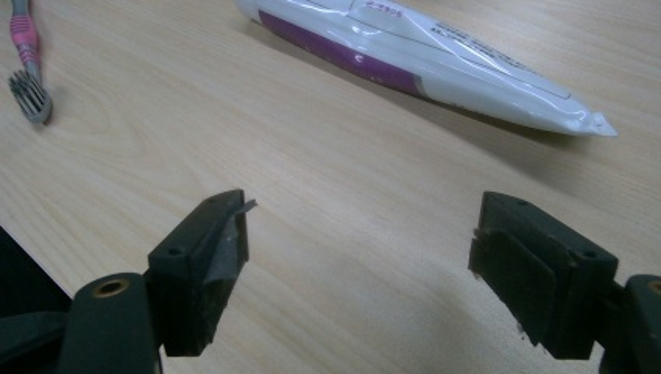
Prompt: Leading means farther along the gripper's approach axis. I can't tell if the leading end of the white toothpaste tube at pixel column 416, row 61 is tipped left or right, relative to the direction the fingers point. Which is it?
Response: left

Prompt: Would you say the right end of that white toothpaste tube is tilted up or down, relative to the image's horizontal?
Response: down

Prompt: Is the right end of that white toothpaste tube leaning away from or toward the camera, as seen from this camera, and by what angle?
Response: toward the camera by 27°

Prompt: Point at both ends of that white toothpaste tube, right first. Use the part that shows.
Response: column 621, row 128 and column 235, row 3

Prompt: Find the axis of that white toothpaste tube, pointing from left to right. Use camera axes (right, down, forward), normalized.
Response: (0.79, 0.45, -0.42)

